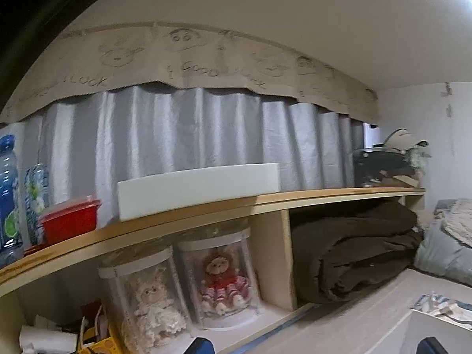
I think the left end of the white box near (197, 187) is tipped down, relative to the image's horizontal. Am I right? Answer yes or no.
yes

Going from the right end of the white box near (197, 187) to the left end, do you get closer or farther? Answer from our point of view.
closer

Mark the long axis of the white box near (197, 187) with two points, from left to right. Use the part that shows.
(118, 205) and (279, 177)

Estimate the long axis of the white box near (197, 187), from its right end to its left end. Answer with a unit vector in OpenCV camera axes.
(-0.89, 0.08, -0.45)

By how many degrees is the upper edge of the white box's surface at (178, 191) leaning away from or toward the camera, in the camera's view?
2 degrees toward

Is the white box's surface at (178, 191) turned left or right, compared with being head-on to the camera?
right

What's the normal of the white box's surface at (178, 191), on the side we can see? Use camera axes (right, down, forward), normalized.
(0.44, 0.01, -0.90)

